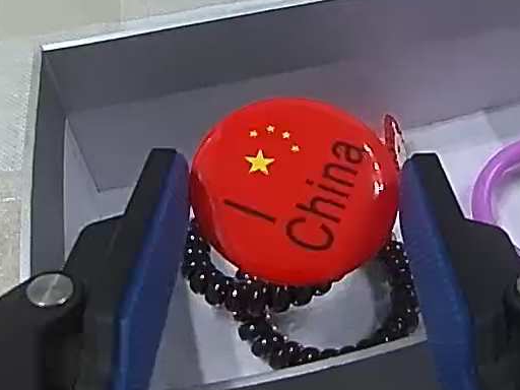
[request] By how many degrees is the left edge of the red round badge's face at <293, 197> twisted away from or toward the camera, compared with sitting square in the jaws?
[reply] 3 degrees toward
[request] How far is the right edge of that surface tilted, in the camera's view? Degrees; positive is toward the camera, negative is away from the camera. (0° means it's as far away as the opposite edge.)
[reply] -4
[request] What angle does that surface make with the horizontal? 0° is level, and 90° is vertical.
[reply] 14 degrees
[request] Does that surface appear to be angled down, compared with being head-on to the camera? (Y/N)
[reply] N
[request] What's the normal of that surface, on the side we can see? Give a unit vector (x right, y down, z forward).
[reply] [0.02, -0.37, -0.93]
